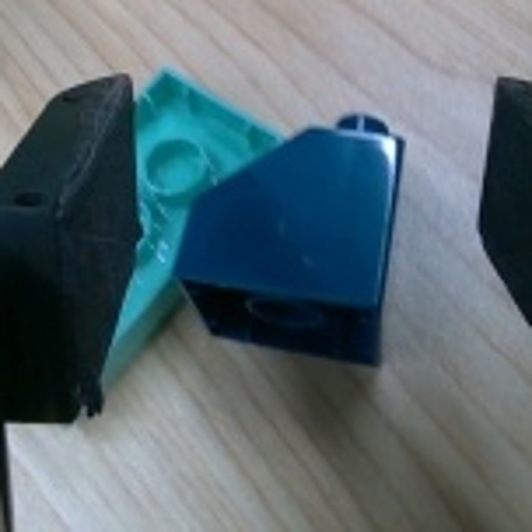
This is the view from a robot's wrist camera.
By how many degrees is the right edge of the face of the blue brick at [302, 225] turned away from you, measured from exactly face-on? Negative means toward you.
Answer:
-4
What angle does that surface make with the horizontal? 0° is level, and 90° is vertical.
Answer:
2 degrees
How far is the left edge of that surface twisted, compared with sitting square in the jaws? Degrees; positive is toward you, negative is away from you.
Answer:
-7
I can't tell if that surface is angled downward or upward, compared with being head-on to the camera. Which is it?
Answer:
up
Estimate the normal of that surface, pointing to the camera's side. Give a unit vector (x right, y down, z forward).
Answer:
(-0.10, -0.38, -0.92)
